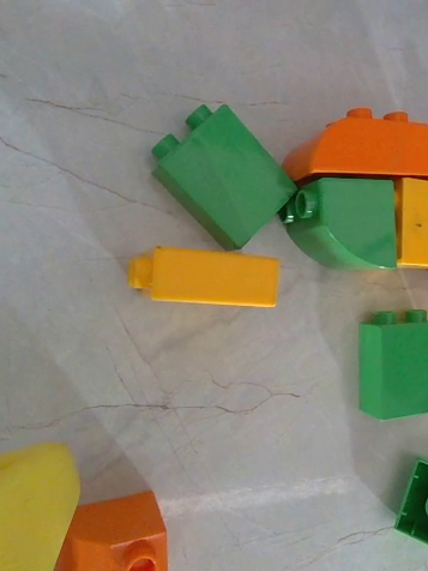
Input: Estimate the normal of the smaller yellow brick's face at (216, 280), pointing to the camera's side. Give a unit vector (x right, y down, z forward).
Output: [0.24, 0.01, -0.97]
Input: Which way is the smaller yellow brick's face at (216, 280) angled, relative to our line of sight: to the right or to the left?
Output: Right.
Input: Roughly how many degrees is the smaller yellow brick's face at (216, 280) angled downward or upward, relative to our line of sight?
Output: 0 degrees.
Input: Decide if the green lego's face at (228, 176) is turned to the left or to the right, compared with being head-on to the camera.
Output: Right.
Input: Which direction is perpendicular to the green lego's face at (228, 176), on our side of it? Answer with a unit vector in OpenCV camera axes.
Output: [0.23, 0.01, -0.97]
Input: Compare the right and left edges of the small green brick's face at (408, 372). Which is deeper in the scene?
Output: Right.
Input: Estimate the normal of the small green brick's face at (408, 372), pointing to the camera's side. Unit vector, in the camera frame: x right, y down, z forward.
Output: [0.23, 0.00, -0.97]
